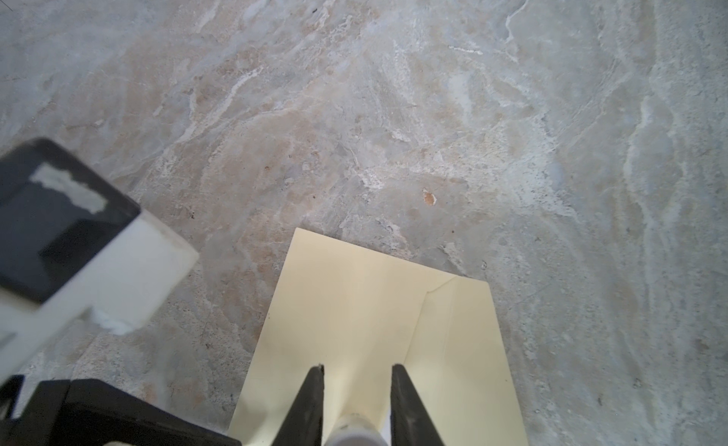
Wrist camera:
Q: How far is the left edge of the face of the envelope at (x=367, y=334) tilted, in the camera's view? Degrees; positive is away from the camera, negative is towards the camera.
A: -1
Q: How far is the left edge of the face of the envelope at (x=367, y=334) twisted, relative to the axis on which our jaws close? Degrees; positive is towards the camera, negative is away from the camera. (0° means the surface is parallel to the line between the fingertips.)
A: -3
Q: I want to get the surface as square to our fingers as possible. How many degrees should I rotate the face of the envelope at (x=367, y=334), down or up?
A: turn it down by 43 degrees
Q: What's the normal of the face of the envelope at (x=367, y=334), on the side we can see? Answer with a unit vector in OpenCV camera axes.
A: x=0.00, y=-0.33, z=-0.95
